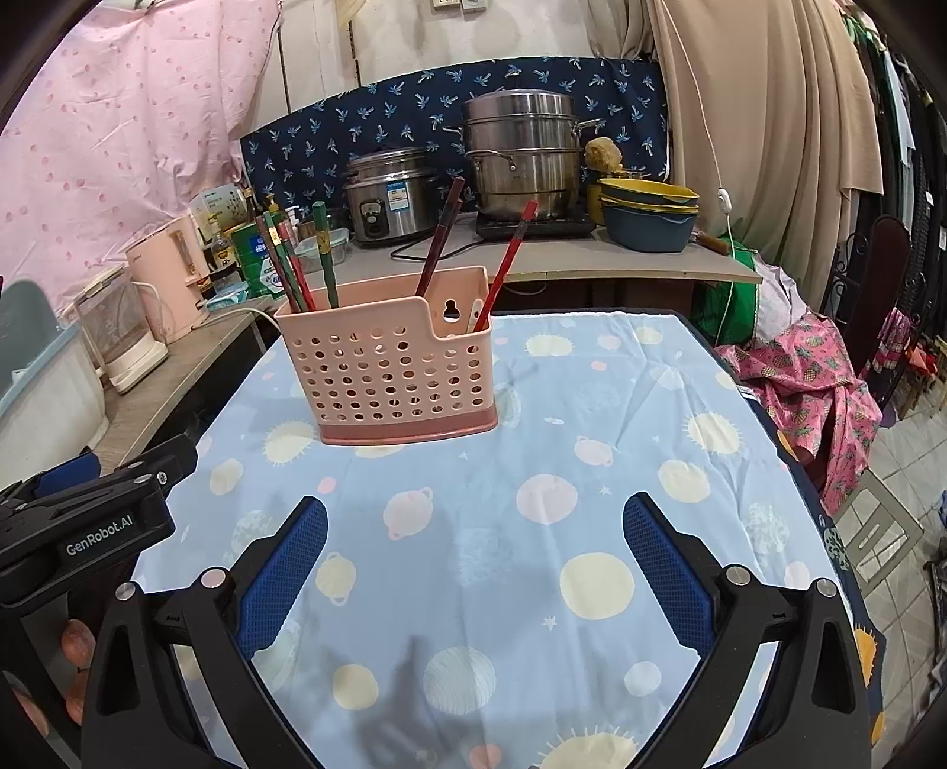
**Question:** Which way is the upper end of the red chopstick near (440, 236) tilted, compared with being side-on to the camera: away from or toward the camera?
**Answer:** toward the camera

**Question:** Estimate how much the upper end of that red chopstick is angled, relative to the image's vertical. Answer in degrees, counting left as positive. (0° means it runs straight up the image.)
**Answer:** -20

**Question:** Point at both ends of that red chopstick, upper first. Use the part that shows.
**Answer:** (463, 177) and (419, 296)

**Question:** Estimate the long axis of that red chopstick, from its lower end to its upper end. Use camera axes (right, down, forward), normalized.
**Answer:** x=0.35, y=-0.74, z=-0.57

